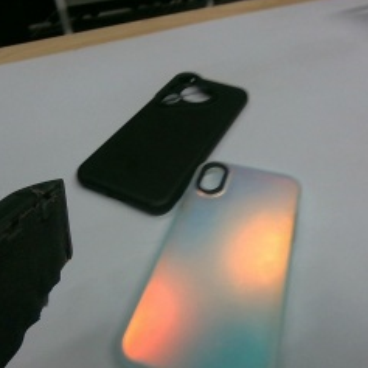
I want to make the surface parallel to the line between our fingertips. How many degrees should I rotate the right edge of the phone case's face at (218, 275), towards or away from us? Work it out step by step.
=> Normal (right, down, forward): x=-0.03, y=-0.69, z=-0.72
Line between the fingertips: x=1.00, y=0.00, z=-0.06
Result: Turn it 1° towards us
